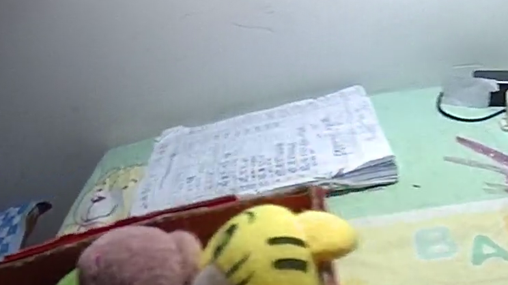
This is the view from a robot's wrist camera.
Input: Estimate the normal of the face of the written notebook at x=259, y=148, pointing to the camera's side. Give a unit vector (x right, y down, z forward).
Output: (-0.22, -0.89, -0.40)
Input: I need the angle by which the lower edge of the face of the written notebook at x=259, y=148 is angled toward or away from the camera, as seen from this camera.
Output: 65 degrees toward
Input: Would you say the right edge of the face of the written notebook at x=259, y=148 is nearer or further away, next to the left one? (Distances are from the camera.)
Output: Nearer
